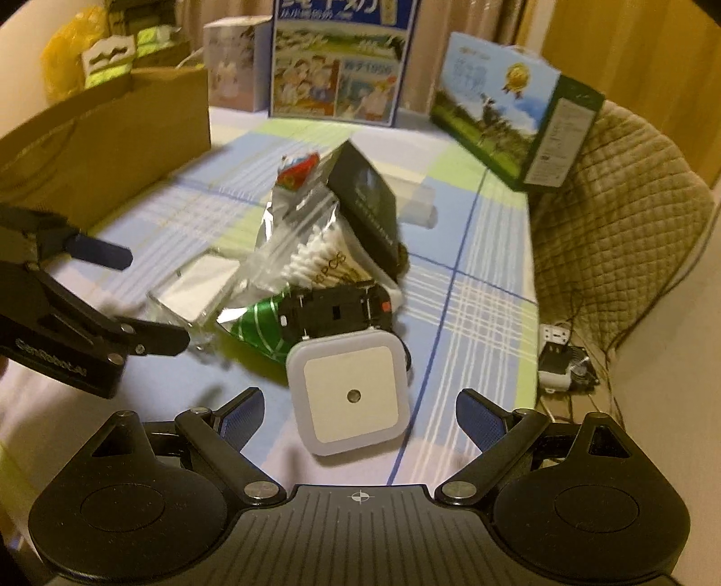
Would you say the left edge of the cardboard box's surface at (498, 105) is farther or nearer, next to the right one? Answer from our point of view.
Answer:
Farther.
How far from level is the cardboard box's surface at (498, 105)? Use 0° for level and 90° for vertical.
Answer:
90°.
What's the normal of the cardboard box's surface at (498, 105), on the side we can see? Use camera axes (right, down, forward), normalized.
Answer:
x=-0.93, y=0.16, z=-0.32
